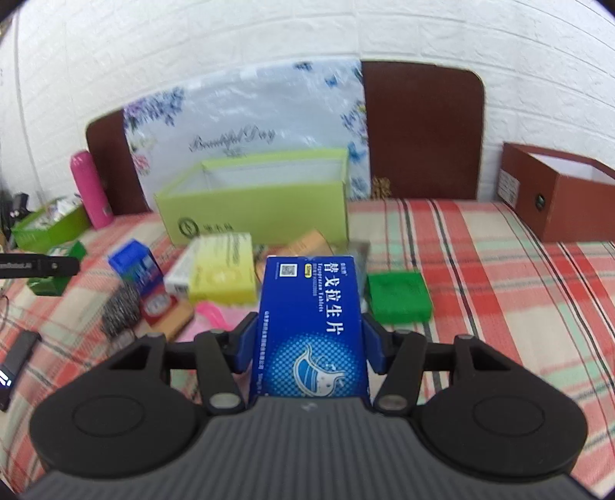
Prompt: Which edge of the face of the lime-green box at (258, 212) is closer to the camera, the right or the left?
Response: right

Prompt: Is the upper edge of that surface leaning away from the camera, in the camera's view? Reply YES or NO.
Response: NO

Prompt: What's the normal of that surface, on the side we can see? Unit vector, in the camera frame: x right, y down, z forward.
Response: [-0.14, 0.59, -0.79]

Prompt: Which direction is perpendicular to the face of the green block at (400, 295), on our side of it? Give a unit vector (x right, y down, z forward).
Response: [-0.10, -0.81, -0.58]

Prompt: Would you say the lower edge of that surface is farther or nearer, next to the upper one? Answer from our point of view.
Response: nearer

